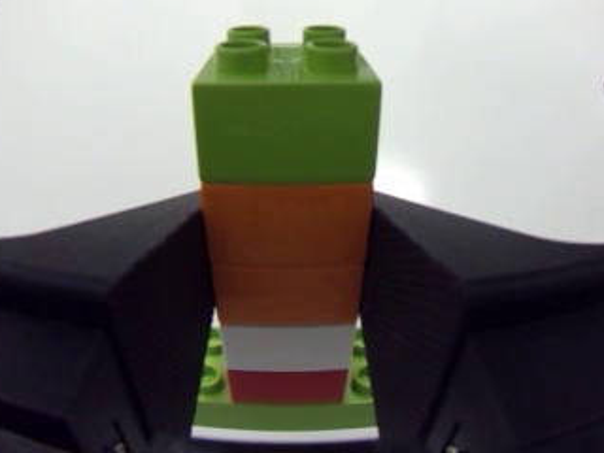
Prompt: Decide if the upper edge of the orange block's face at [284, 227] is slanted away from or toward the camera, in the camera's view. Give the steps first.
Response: Normal (right, down, forward): [0.04, 0.60, -0.80]
Result: toward the camera

